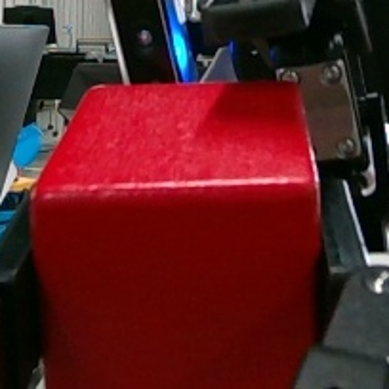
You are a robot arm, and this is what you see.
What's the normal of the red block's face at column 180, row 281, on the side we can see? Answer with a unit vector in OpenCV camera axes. [-0.07, 0.39, -0.92]
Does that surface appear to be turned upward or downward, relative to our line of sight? down
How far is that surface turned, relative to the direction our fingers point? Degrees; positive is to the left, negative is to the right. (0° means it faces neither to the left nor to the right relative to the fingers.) 1
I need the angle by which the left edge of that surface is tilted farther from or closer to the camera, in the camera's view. 5 degrees farther
